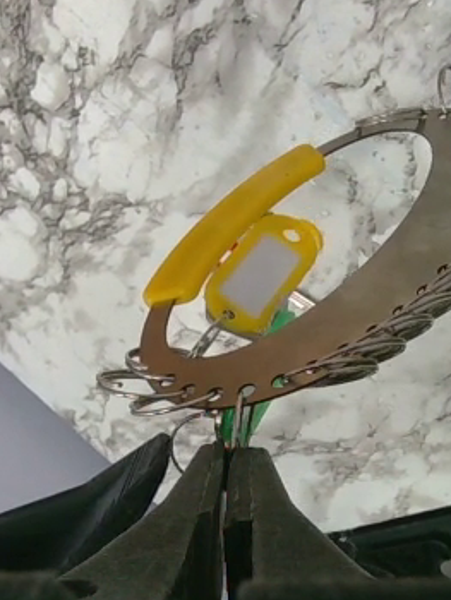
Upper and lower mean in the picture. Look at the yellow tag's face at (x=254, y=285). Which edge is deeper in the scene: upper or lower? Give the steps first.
Normal (right, down, forward): (0.03, -0.45, -0.89)
Result: Upper
